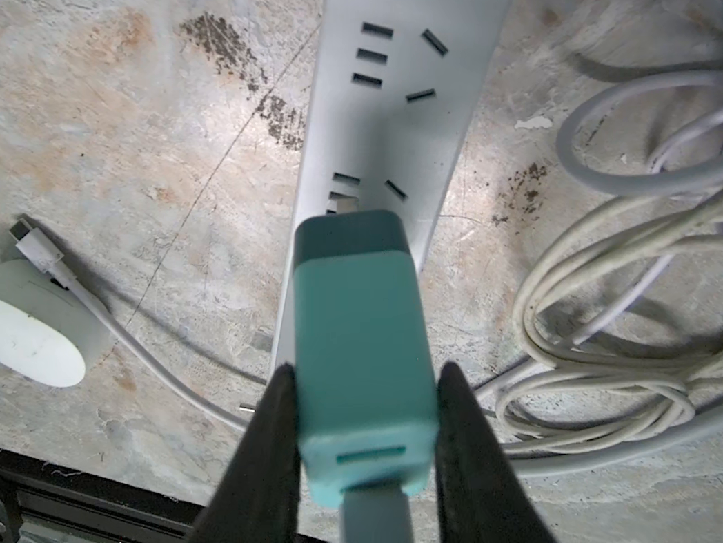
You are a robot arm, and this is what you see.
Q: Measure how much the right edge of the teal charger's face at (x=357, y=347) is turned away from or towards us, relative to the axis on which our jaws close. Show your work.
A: Normal (right, down, forward): x=-0.01, y=-0.41, z=-0.91
Line between the fingertips: x=1.00, y=0.01, z=0.00
Result: 1 degree towards us
